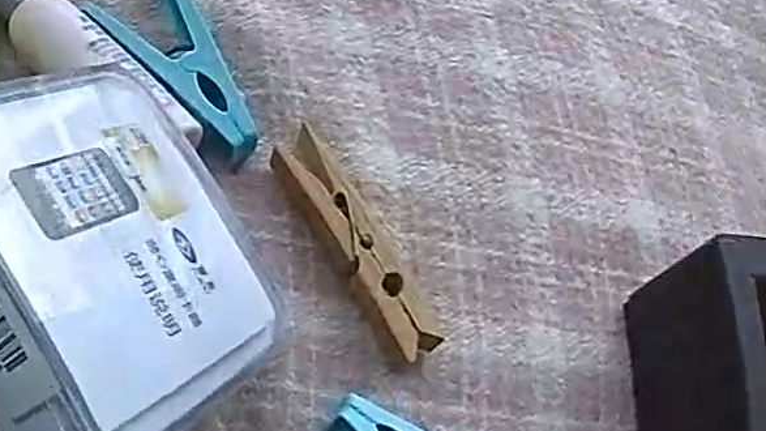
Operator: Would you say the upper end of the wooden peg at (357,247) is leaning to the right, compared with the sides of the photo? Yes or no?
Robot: no
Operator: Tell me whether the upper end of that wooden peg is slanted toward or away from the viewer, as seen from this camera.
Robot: away from the viewer
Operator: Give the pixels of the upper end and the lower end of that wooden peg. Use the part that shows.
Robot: (286,136) and (419,362)
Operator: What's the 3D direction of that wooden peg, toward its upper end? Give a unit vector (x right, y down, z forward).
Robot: [-0.55, -0.81, 0.19]
